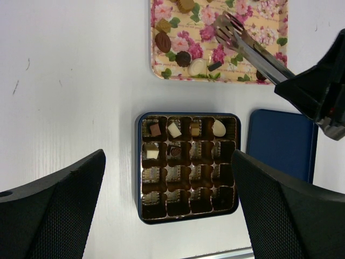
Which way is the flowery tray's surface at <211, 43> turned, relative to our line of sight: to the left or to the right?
right
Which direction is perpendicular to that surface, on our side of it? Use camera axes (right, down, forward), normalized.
x=0.28, y=0.05, z=-0.96
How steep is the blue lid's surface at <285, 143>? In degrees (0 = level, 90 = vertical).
0°
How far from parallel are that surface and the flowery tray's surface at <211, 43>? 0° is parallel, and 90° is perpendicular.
0°
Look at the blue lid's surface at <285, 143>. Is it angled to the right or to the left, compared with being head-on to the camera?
right
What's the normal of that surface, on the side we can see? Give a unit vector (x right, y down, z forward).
x=0.28, y=0.06, z=-0.96
